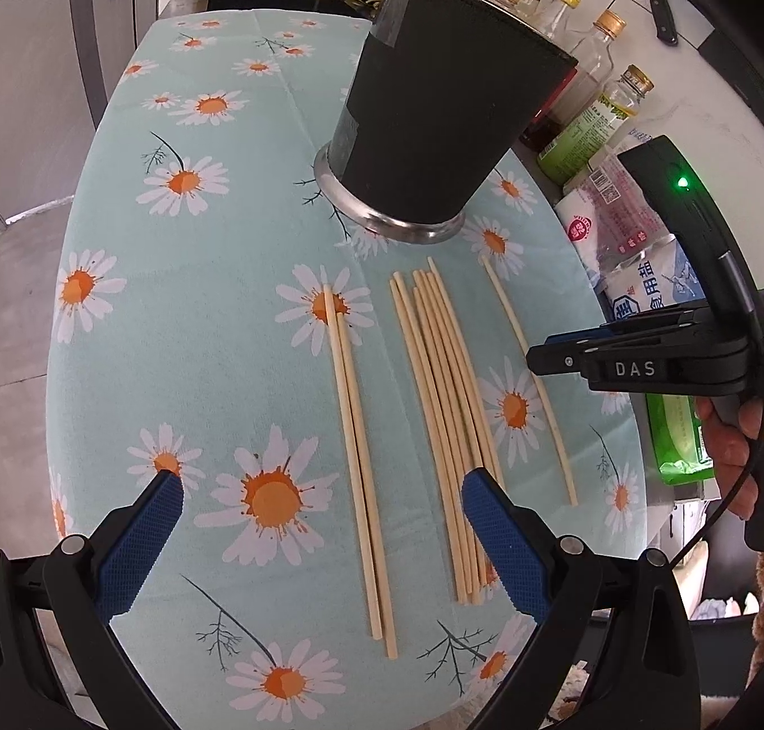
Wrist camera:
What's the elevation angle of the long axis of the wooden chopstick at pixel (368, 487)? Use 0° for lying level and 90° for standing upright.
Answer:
0°
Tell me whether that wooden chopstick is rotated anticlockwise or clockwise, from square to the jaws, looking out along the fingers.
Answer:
anticlockwise
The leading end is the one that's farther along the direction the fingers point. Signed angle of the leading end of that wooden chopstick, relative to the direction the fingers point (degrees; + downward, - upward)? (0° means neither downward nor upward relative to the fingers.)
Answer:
-61
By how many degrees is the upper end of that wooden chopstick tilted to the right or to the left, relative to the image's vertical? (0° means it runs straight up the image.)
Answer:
9° left
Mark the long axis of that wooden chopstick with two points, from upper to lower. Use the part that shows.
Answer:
(339, 312) and (392, 659)
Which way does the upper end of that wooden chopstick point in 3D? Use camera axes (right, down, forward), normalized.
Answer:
[-0.18, -0.95, 0.24]
